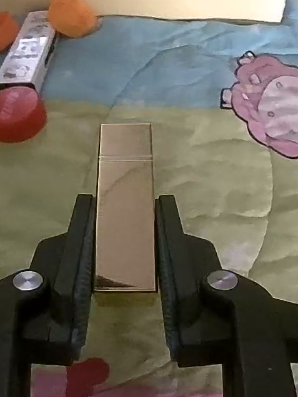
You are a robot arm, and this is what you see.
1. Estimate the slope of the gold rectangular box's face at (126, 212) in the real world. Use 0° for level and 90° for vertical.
4°
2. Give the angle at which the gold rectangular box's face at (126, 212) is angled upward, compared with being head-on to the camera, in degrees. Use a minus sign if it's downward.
26
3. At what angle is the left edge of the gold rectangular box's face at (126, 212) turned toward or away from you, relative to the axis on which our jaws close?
away by 1°
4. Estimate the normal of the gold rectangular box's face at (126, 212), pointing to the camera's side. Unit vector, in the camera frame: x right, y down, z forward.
[0.03, -0.47, -0.88]
